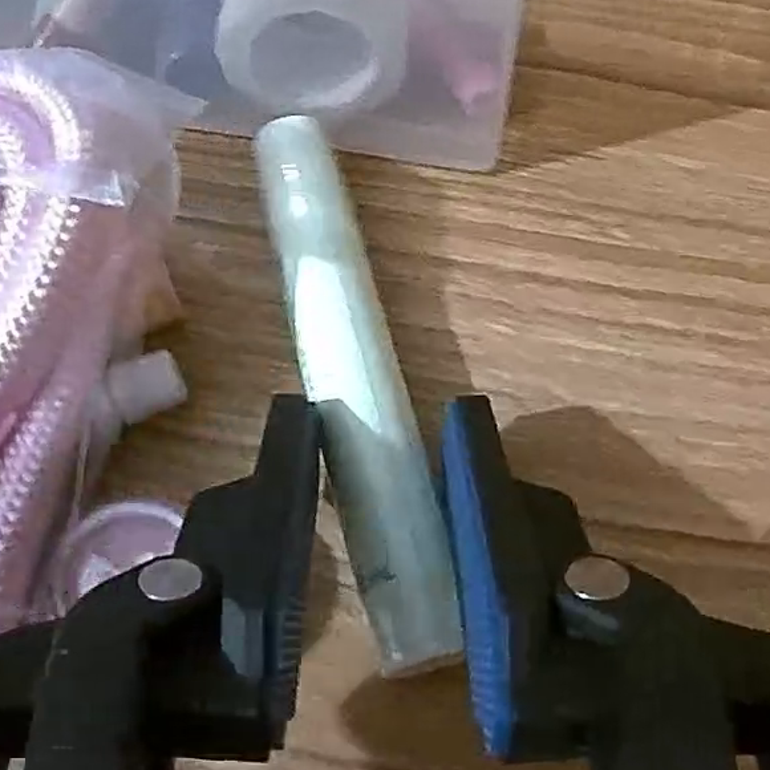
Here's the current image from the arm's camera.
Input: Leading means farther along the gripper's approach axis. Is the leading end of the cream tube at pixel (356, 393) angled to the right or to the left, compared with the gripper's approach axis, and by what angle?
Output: 17 degrees to the left
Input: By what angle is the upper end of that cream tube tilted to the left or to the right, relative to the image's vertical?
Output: 15 degrees to the left
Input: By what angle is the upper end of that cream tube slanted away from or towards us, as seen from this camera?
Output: 32 degrees away from us
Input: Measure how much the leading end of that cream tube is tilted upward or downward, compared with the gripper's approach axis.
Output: 35 degrees upward
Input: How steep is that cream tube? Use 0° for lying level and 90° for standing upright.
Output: 1 degree
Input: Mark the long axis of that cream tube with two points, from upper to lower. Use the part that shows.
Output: (283, 117) and (434, 665)
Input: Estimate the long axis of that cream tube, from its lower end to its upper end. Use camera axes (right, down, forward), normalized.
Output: (-0.25, -0.85, 0.47)
